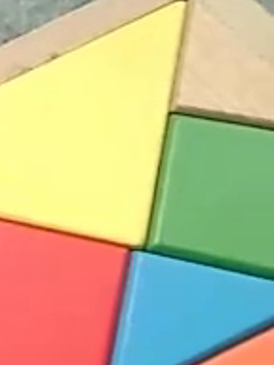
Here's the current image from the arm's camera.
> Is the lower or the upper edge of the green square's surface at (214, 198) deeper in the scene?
Upper.
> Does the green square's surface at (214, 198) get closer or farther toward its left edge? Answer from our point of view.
Closer.
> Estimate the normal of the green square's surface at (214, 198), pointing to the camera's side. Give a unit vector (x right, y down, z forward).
x=0.23, y=-0.55, z=-0.80
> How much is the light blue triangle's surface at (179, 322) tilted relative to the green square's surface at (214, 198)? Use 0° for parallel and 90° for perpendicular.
1 degree.
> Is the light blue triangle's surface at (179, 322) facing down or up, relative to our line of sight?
Up.
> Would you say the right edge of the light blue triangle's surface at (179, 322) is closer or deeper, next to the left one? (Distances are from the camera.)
Deeper.
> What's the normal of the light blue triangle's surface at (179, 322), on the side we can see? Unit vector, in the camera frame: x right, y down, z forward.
x=0.22, y=-0.54, z=-0.81
